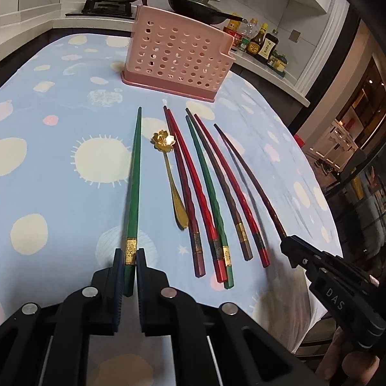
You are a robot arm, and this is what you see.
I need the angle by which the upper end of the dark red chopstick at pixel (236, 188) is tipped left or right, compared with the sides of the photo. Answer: Left by 25°
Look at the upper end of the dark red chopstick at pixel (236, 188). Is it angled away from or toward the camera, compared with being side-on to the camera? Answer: Away
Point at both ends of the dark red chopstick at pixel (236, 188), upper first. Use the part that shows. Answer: (194, 114) and (267, 266)
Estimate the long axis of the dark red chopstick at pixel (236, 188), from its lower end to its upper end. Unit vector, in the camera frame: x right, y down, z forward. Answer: [-0.33, -0.84, 0.43]
